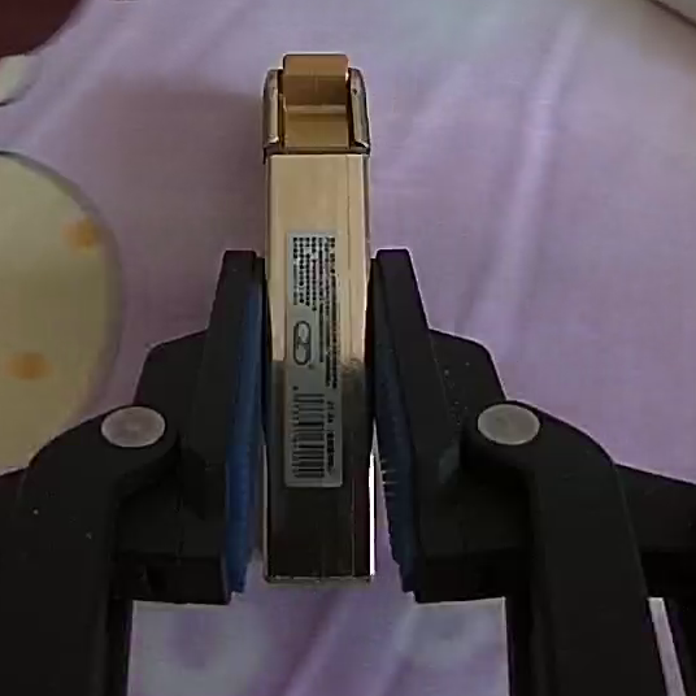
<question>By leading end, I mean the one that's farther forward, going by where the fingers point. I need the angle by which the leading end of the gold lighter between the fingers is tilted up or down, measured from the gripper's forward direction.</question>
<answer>Up by 48 degrees</answer>
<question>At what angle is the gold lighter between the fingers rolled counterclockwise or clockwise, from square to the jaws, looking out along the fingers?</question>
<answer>Counterclockwise by 1 degree</answer>
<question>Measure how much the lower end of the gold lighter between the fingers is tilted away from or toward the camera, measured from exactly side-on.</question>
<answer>Toward the camera by 10 degrees</answer>
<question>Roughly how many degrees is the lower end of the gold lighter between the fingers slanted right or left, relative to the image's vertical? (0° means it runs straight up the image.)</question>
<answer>Right by 1 degree</answer>
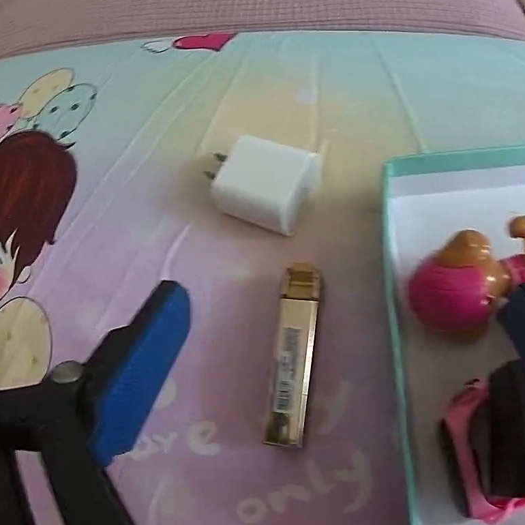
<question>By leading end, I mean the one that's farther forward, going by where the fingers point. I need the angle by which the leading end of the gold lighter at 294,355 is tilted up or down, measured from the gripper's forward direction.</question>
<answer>Up by 41 degrees</answer>
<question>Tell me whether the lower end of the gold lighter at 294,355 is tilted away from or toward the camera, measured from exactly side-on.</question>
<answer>Toward the camera</answer>
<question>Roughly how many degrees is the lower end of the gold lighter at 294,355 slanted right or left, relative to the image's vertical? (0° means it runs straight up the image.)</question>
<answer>Left by 7 degrees</answer>
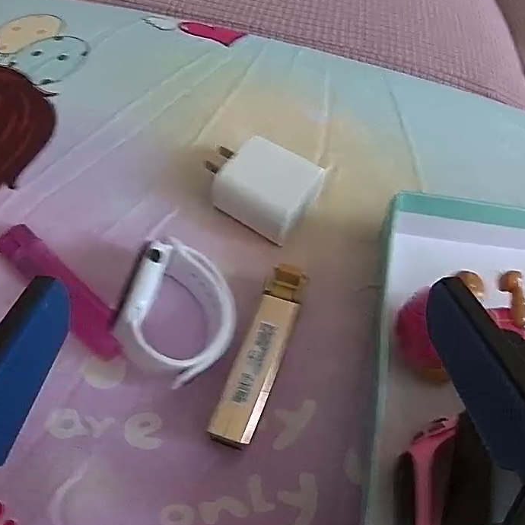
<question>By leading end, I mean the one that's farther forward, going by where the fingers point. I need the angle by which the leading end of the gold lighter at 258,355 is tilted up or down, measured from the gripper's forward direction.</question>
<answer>Up by 32 degrees</answer>
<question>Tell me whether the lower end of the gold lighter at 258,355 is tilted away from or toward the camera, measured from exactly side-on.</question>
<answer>Toward the camera</answer>
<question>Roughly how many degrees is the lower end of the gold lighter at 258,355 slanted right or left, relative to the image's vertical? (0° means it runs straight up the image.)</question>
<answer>Left by 20 degrees</answer>
